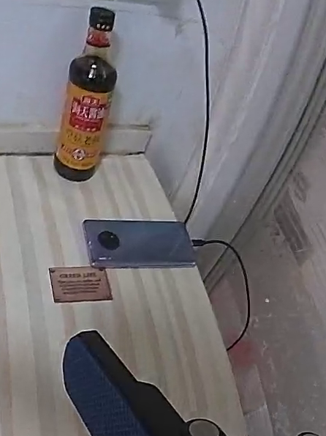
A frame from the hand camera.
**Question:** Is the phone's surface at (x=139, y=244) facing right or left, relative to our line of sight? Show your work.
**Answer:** Normal (right, down, forward): x=0.37, y=-0.66, z=-0.66
Result: right

